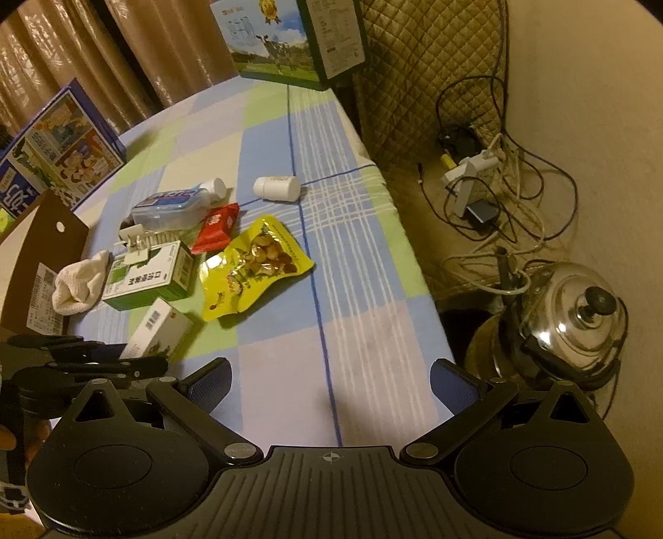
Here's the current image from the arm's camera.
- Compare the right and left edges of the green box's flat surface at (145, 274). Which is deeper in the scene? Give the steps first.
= Normal (right, down, forward): x=-0.20, y=-0.51, z=-0.83
Result: left
